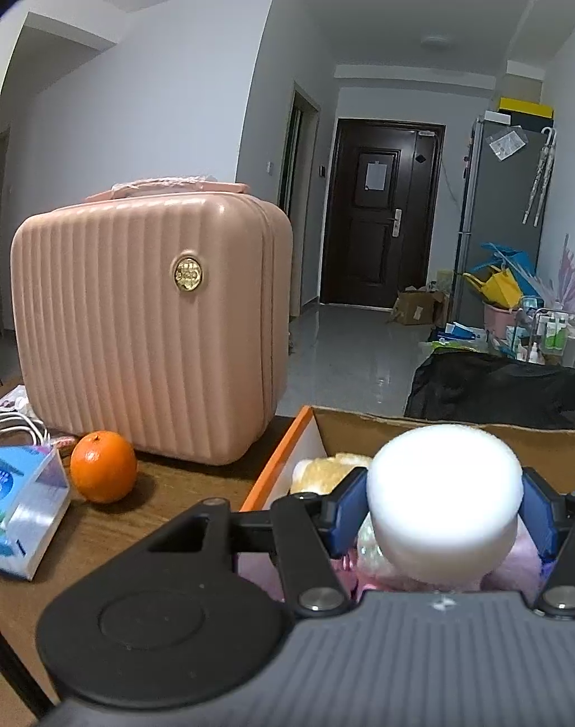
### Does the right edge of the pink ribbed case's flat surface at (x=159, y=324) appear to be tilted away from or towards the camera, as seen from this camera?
towards

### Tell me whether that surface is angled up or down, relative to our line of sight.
down

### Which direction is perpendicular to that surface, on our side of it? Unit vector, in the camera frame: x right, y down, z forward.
[-0.27, 0.32, -0.91]

